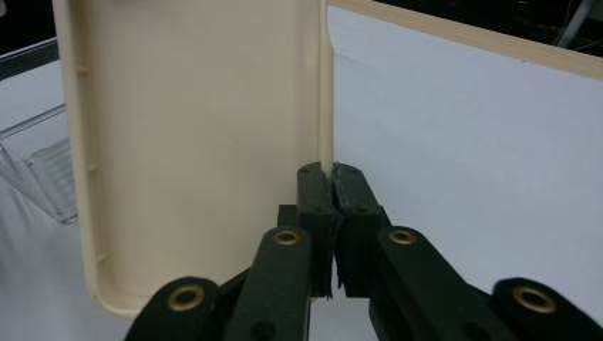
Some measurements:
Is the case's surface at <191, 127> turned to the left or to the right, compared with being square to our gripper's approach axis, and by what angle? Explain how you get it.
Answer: Normal (right, down, forward): (0.04, 0.08, -1.00)
Fingers: (-0.01, -0.31, 0.95)
Result: To the right by 2 deg.
